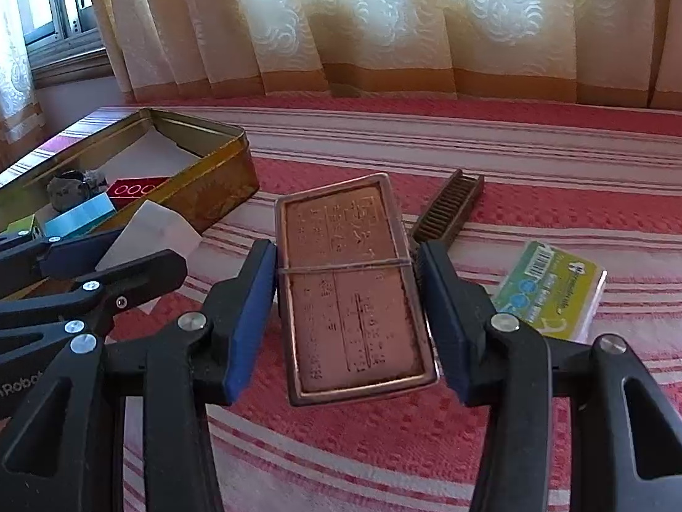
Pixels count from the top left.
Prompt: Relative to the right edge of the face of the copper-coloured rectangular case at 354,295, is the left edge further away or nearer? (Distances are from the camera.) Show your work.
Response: Normal (right, down, forward): x=-0.18, y=-0.41, z=-0.90
Result: further away

